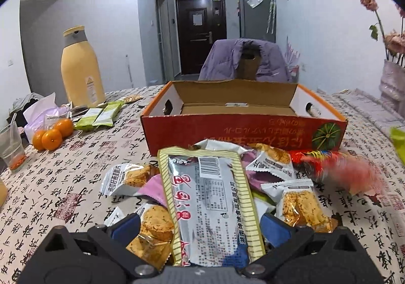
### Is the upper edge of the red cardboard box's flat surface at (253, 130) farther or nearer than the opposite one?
Nearer.

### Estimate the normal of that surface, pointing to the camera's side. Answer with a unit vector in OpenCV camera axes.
(-0.04, 0.55, -0.83)

